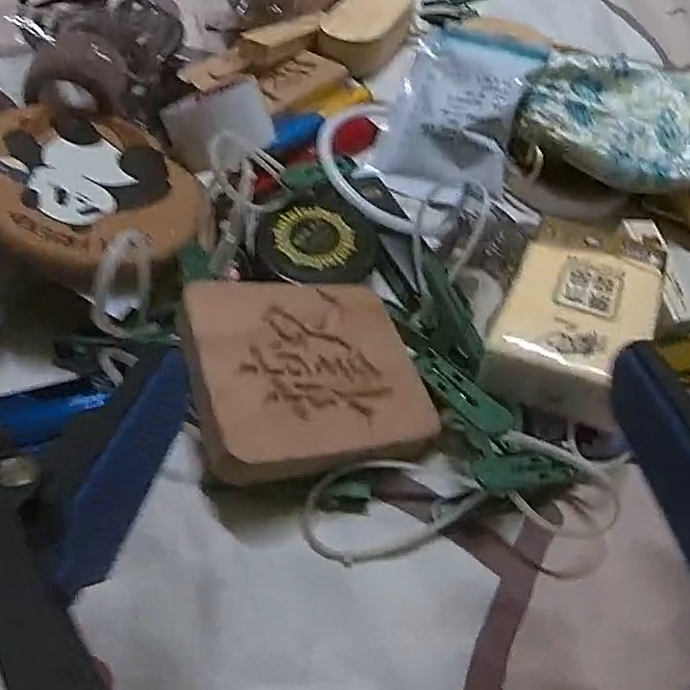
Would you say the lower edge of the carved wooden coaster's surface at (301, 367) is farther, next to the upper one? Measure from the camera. No
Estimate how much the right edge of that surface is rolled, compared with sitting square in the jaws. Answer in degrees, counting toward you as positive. -28
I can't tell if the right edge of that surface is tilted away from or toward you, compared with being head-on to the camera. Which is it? Away from me
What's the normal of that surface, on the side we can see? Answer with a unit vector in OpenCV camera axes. (0.43, -0.57, -0.70)
